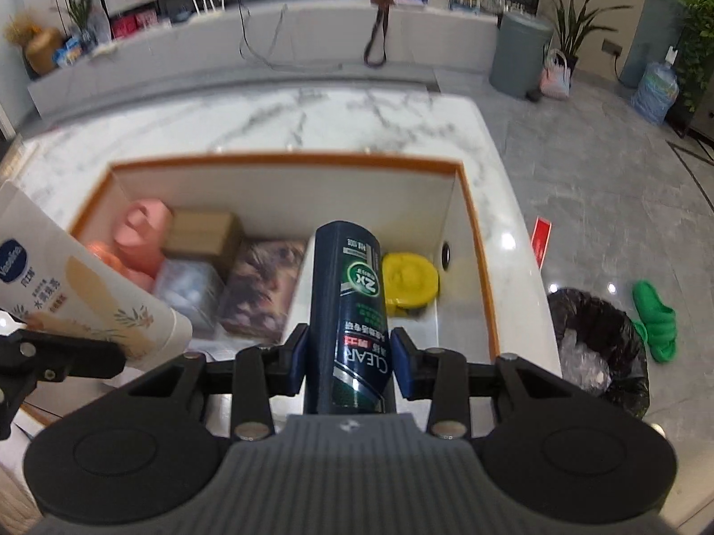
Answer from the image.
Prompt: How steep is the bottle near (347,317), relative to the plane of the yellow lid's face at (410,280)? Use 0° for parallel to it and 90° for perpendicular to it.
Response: 12°.

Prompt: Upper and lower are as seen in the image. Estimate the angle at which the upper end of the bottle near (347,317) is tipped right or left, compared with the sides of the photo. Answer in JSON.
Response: {"direction": "left", "degrees": 1}

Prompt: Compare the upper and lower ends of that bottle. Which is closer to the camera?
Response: Lower.

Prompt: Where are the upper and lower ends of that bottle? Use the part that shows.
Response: (344,220) and (349,414)

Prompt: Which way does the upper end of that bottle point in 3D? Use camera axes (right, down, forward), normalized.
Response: (-0.04, -0.78, 0.62)

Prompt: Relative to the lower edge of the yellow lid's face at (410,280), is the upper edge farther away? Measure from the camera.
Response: Yes.

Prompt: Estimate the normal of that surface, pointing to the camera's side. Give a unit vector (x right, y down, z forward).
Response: (-0.02, -0.45, -0.89)

